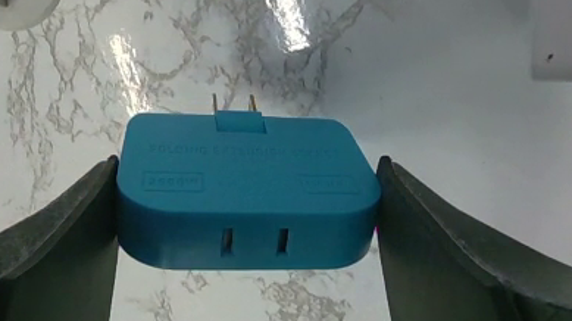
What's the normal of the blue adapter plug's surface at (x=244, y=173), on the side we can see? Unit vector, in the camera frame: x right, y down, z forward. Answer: x=0.11, y=-0.82, z=-0.56
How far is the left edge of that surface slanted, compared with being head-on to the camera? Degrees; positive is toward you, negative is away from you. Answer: 7
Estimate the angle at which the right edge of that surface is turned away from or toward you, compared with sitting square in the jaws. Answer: 5° away from me.
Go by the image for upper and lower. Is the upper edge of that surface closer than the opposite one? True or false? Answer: False.
